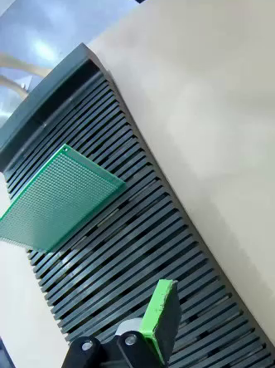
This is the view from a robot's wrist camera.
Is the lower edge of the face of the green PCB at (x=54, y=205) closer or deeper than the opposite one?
deeper
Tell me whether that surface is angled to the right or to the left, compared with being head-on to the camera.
right
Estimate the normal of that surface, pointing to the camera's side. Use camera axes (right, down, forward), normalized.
x=0.32, y=0.74, z=-0.59
